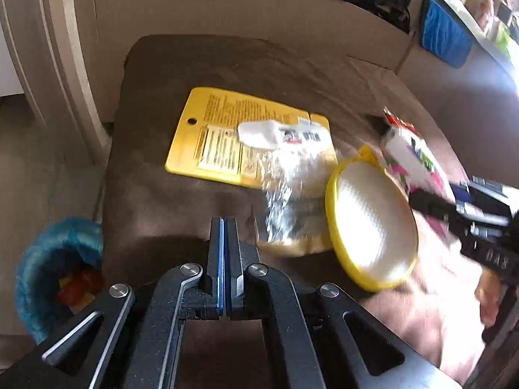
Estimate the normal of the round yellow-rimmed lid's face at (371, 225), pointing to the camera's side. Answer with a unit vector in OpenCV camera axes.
(0.24, -0.41, -0.88)

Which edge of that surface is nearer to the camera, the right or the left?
Left.

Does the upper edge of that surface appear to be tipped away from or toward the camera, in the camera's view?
Away.

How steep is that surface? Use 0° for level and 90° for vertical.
4°.

